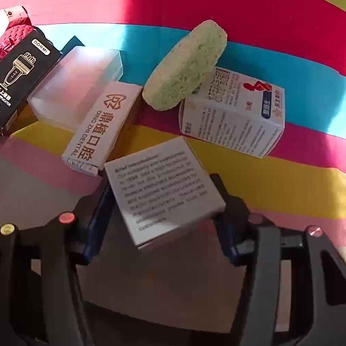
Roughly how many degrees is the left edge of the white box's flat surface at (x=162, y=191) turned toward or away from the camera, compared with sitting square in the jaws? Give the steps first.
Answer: Normal (right, down, forward): [0.02, -0.43, -0.90]
Line between the fingertips: [1.00, 0.00, 0.05]
Result: Away by 1°.
